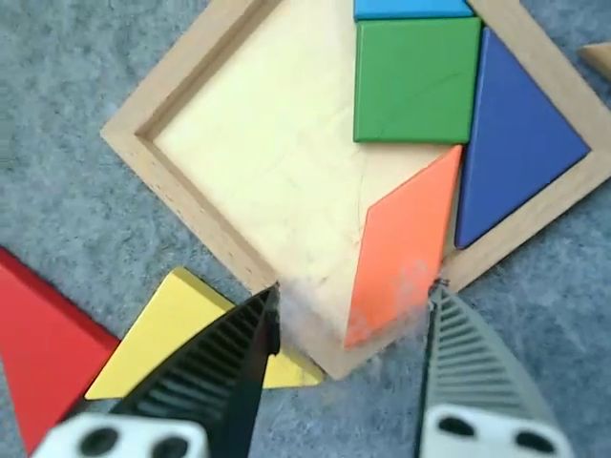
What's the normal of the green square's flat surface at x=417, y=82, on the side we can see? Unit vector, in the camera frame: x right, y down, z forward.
[-0.11, 0.25, -0.96]
